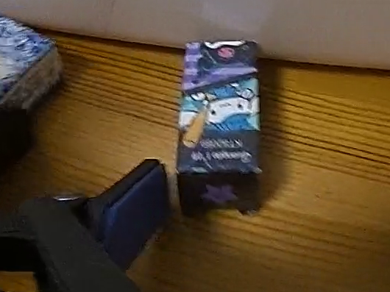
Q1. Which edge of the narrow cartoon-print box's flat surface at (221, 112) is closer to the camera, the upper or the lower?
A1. the lower edge

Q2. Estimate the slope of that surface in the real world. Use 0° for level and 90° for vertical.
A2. 1°

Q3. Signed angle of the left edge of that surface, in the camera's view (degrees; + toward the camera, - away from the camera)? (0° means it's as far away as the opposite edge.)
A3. -4

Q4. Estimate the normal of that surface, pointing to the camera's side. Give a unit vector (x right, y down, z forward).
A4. [-0.10, -0.56, -0.82]

